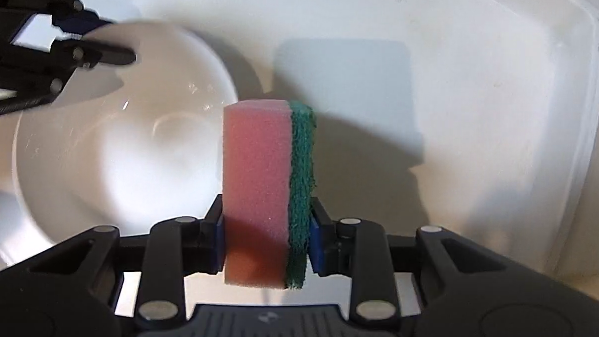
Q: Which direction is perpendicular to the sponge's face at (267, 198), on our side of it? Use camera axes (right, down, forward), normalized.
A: (0.03, 0.11, -0.99)
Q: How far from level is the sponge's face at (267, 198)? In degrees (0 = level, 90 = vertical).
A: 16°
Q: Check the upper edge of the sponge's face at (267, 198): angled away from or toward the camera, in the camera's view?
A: toward
